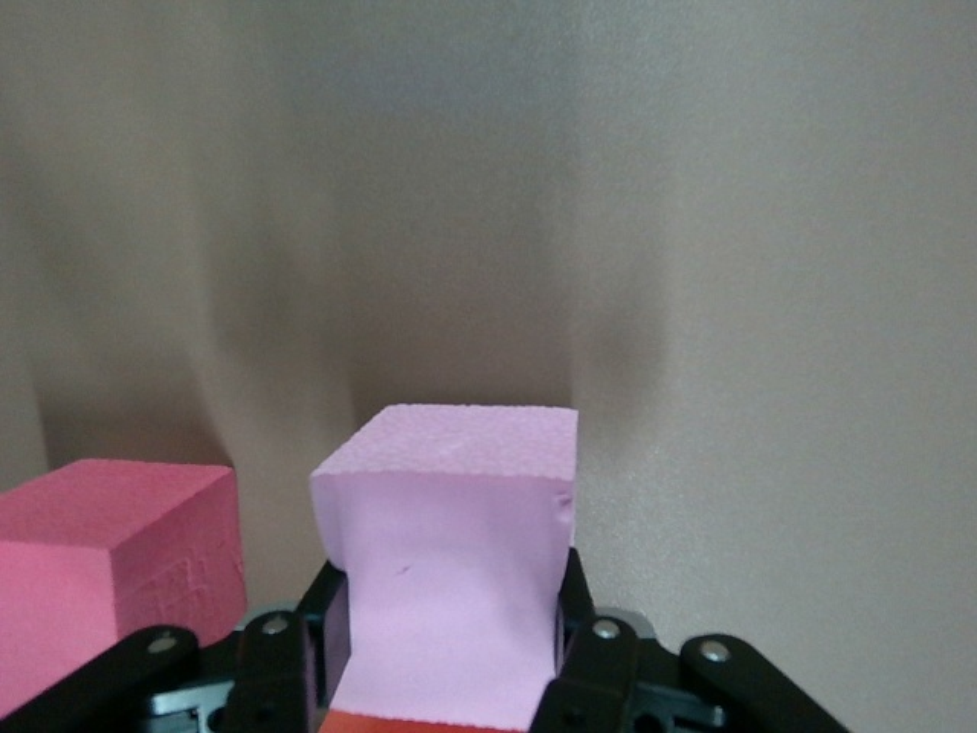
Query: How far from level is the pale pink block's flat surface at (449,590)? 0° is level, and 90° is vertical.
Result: 1°
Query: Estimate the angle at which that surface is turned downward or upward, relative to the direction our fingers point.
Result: 6° down
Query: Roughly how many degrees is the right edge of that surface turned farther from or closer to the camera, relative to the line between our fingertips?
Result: 6° closer
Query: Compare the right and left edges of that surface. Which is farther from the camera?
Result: Left
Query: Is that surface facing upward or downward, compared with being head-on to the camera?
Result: Down
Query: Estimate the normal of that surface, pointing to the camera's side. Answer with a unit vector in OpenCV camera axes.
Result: x=-0.11, y=0.19, z=-0.98
